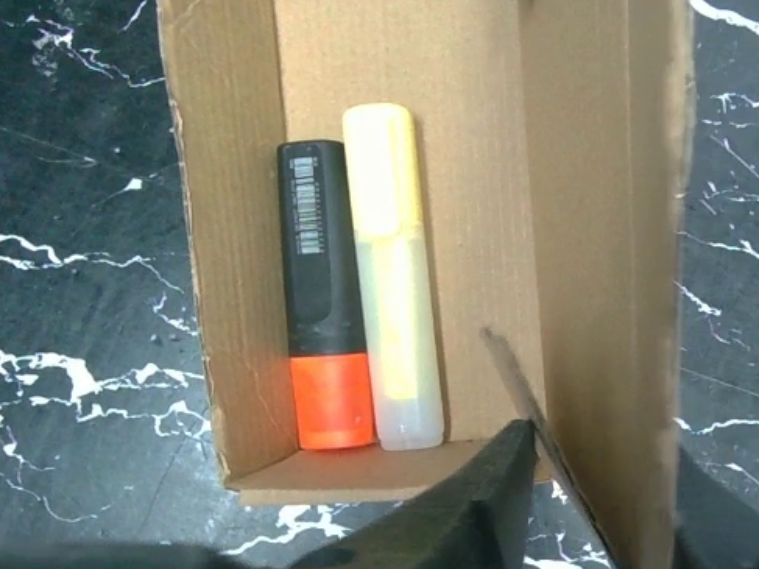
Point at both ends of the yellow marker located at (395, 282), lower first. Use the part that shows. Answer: (412, 449) and (379, 105)
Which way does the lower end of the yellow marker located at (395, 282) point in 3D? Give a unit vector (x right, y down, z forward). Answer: x=0.08, y=0.99, z=-0.10
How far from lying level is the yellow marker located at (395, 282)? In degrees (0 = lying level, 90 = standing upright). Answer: 7°.
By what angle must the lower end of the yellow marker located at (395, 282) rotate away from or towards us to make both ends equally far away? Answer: Turn it 6° away from us.
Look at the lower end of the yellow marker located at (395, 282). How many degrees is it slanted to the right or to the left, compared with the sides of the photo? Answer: 6° to the right.
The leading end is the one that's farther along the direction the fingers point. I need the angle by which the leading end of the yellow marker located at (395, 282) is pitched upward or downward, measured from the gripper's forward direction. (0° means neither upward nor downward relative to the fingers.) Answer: 42° upward.
